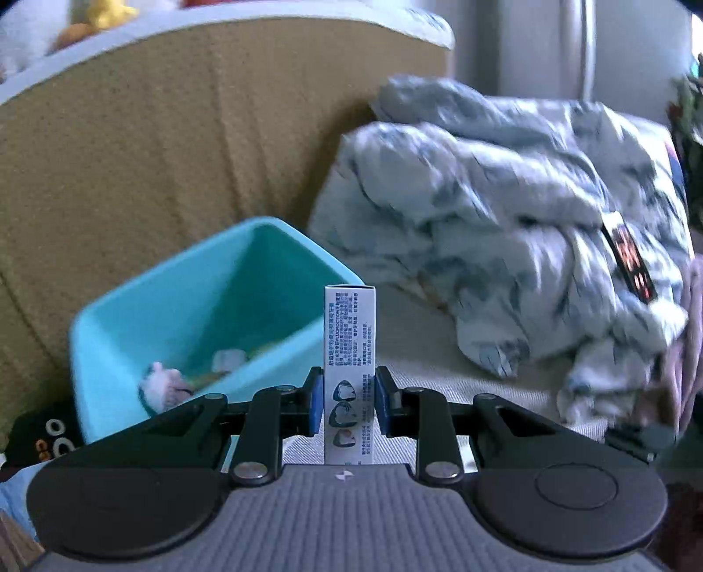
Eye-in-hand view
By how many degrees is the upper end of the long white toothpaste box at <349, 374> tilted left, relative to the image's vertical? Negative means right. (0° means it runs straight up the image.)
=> 0
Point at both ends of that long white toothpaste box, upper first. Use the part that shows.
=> <349, 284> and <348, 464>
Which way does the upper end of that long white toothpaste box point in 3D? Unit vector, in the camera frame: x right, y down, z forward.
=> [0.00, -1.00, 0.00]
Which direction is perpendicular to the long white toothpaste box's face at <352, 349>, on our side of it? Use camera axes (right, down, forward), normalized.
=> [0.09, -0.05, -0.99]
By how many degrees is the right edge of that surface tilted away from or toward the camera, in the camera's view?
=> Away by 6°.
